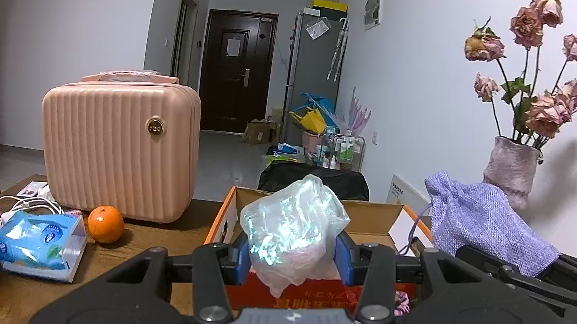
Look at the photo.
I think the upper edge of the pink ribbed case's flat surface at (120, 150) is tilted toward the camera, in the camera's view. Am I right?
Yes.
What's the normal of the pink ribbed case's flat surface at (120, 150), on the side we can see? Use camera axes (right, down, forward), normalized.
x=0.12, y=0.29, z=-0.95
